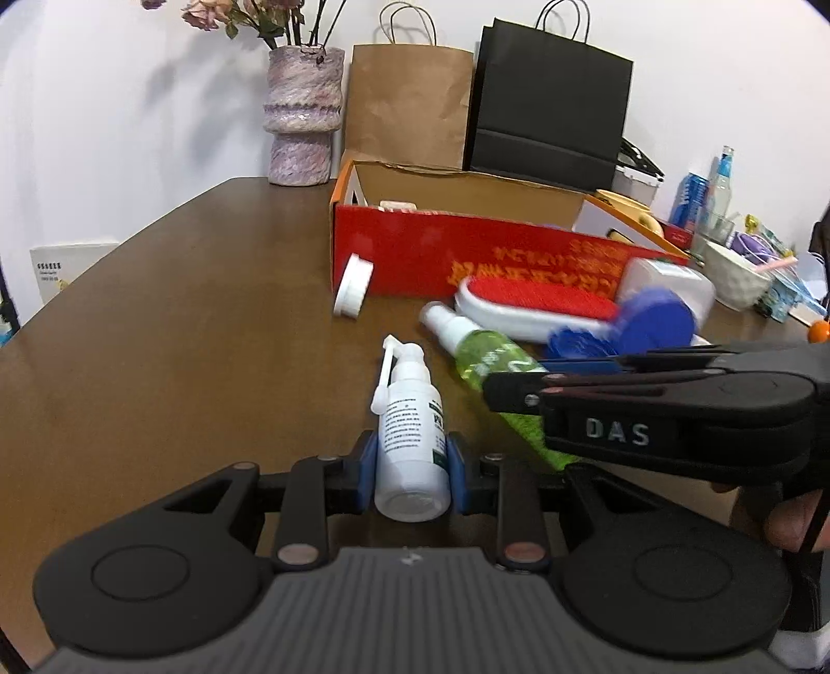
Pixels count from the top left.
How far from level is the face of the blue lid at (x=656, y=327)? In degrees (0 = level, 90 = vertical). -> 86 degrees
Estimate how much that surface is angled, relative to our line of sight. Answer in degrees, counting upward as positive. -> -30
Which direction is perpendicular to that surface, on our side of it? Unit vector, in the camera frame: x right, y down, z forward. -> [-0.14, 0.48, -0.87]
